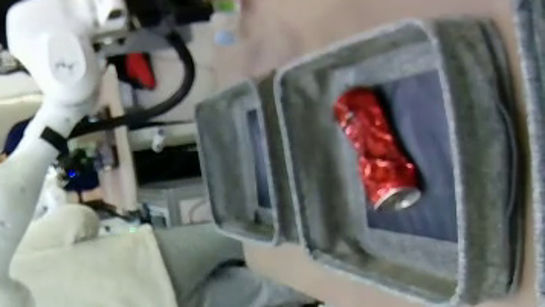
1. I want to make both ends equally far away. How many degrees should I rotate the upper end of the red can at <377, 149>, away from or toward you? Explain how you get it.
Ends: upper <347, 91>; lower <403, 209>
Axis, lower to upper (right, down, forward): [-0.35, -0.84, 0.42]
Result: Turn it 21 degrees toward me
